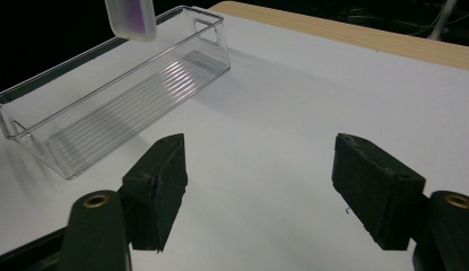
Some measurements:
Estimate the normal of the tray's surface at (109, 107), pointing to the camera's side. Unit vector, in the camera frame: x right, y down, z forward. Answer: (-0.16, -0.66, -0.74)
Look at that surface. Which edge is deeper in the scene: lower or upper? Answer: upper
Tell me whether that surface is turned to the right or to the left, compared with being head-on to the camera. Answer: left
